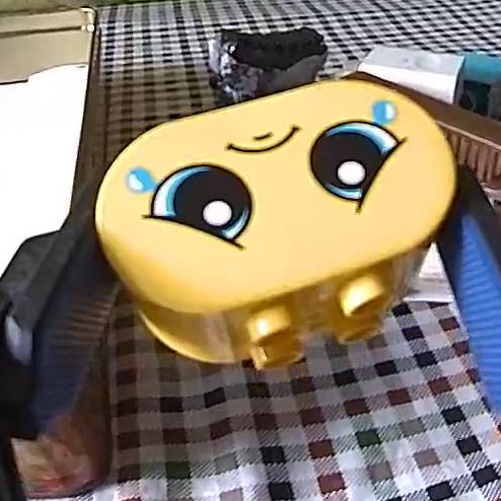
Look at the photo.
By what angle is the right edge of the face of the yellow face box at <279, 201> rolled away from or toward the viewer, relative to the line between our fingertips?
0 deg
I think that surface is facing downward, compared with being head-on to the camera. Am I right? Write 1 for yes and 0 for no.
0
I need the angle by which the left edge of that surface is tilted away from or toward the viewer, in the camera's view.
0 deg
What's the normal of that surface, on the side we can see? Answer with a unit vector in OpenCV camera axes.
[-0.03, -0.42, -0.91]
